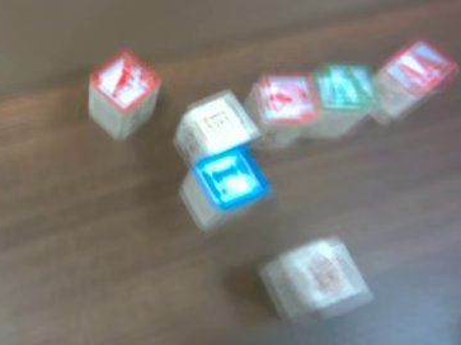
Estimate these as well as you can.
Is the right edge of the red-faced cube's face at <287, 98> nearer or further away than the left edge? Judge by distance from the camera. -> Further away.
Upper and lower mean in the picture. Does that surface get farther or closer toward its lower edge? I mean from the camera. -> Closer.
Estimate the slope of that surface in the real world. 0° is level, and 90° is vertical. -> 1°.
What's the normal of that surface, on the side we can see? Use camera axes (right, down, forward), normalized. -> (0.31, -0.45, -0.84)
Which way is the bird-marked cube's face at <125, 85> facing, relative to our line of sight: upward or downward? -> Upward.
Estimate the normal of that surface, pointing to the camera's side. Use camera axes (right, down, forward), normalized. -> (0.27, -0.39, -0.88)
